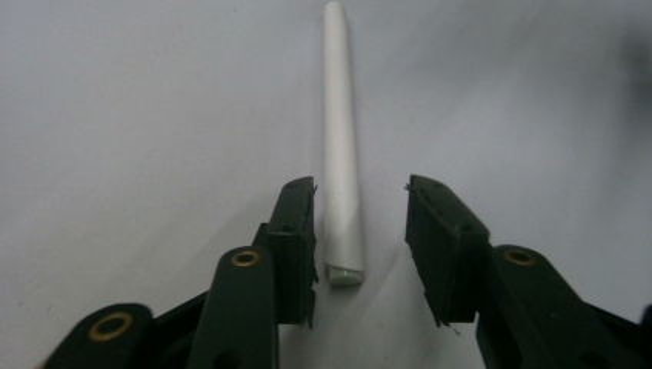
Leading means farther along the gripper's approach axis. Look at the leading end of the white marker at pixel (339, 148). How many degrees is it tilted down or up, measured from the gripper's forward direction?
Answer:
41° up
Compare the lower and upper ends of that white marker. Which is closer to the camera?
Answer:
lower
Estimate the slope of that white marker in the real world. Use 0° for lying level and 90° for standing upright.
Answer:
0°
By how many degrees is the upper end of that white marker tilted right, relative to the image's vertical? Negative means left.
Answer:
-2
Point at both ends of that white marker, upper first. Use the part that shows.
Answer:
(333, 2) and (345, 283)
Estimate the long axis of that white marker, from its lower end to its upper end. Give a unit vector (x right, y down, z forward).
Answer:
(-0.01, -0.86, 0.52)
